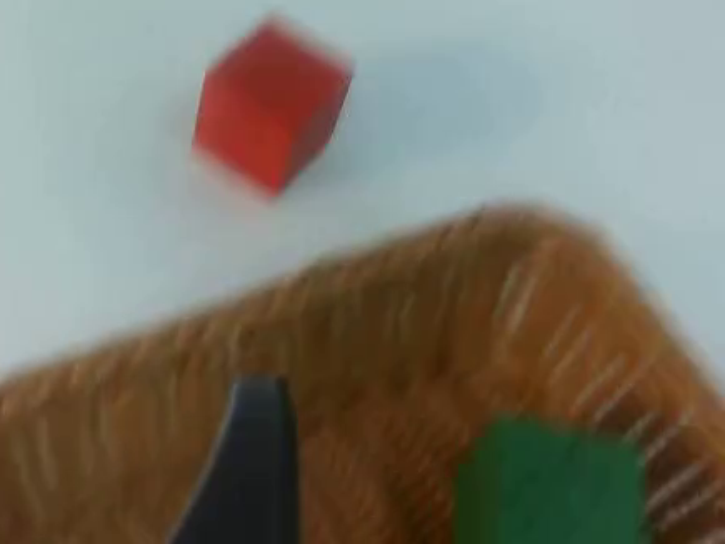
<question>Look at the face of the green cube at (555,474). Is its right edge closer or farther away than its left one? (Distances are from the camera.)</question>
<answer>Farther away.</answer>
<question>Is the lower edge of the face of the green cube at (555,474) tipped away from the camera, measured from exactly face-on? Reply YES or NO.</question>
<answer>NO</answer>
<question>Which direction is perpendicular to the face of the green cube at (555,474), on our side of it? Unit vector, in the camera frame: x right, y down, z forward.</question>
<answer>[0.20, -0.54, -0.82]</answer>
